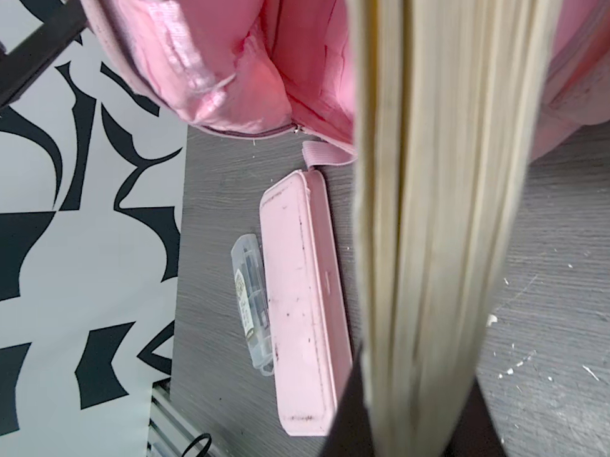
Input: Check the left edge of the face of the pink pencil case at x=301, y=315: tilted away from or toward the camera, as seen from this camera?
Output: Away
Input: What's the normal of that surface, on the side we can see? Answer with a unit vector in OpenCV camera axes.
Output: (-0.84, 0.05, -0.54)
